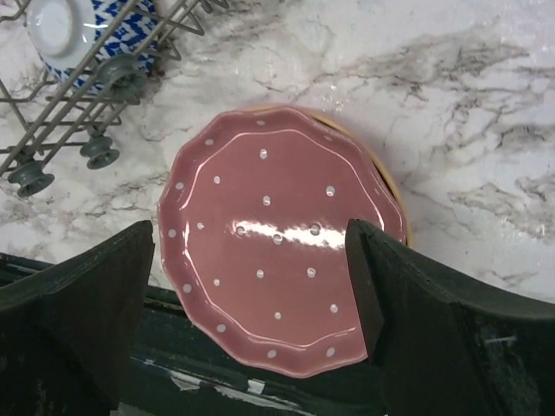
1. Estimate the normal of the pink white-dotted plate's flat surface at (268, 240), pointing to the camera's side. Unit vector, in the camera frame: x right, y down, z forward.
[-0.42, 0.19, -0.89]
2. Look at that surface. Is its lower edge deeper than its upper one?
yes
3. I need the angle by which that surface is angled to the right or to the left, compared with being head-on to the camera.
27° left
